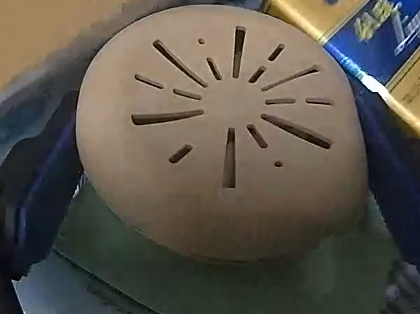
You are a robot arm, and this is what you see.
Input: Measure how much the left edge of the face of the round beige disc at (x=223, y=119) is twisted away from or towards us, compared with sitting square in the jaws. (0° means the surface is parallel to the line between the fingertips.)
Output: towards us by 4°
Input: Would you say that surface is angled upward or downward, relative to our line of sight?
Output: upward
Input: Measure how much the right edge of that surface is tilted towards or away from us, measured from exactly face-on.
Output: away from us by 6°
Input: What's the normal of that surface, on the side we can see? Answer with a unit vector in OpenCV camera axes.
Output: (0.06, -0.37, -0.93)
